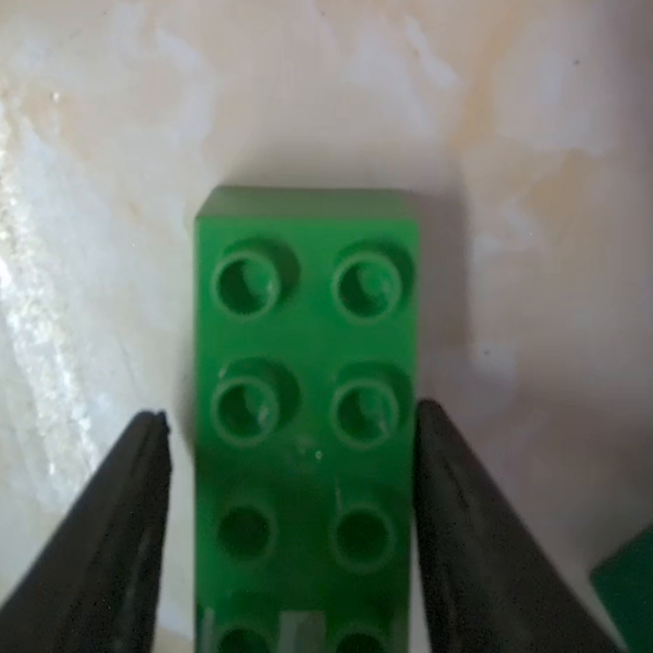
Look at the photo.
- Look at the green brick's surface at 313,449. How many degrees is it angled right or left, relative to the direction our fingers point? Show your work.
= Normal (right, down, forward): [0.08, 0.35, -0.93]
Fingers: [-0.04, -0.71, 0.70]
Result: right by 2 degrees
